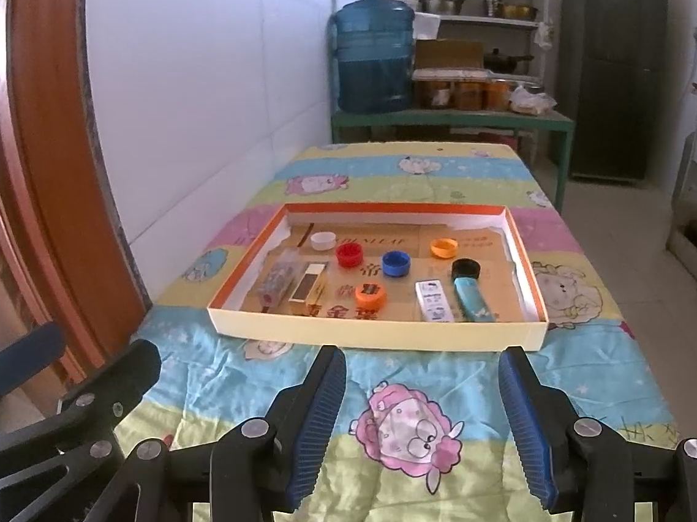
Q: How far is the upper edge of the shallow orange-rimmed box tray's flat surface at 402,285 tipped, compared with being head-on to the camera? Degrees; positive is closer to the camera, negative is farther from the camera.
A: -53
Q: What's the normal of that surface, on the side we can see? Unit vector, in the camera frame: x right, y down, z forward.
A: x=-0.10, y=-0.83, z=-0.55
